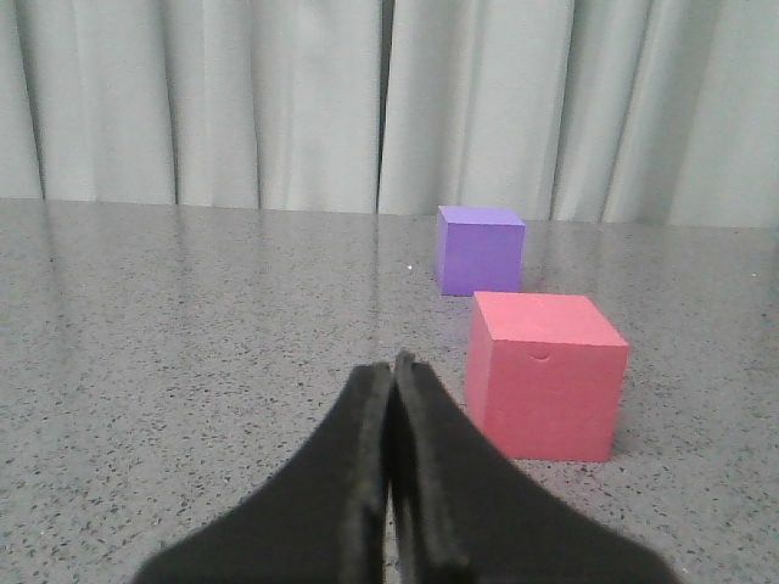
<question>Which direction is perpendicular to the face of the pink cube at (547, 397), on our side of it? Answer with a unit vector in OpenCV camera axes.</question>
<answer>(-0.05, 0.38, -0.92)</answer>
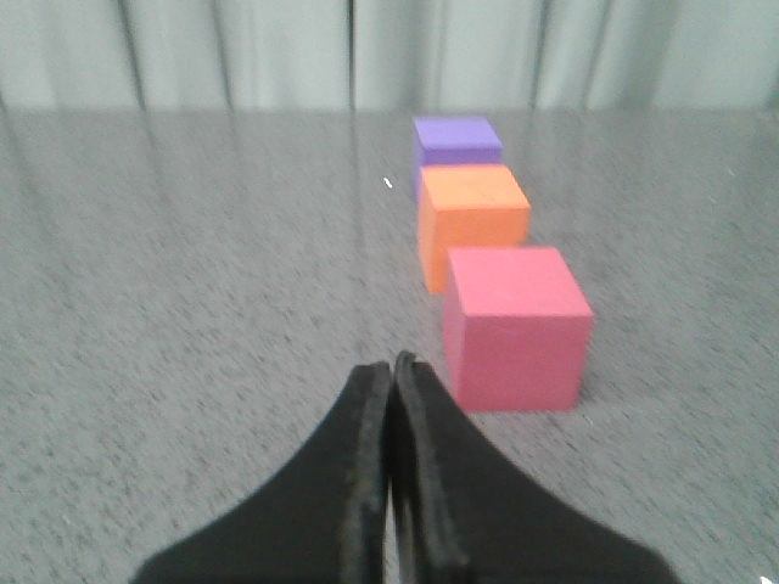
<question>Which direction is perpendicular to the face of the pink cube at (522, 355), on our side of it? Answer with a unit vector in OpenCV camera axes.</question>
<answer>(-0.02, 0.58, -0.82)</answer>
